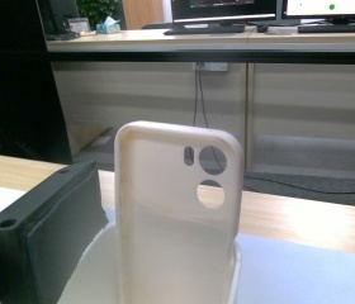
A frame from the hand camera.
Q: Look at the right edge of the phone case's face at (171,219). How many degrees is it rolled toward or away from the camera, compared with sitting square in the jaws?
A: toward by 17°
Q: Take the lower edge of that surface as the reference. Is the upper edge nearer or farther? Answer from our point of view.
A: nearer
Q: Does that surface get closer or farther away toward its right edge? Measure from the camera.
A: closer
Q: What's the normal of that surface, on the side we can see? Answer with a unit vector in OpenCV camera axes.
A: x=-0.39, y=0.21, z=-0.90
